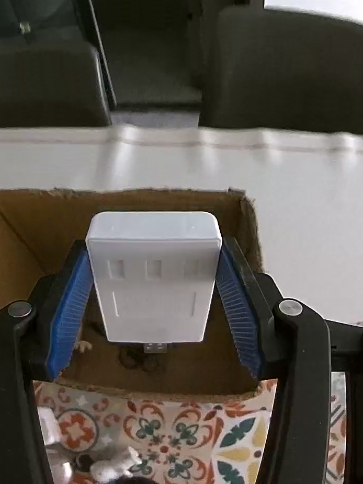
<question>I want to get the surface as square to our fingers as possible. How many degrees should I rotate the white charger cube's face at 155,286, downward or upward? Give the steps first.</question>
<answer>Normal (right, down, forward): [0.07, 0.68, -0.73]
Fingers: [-0.08, -0.48, 0.87]
Result: Turn it upward by 14 deg</answer>
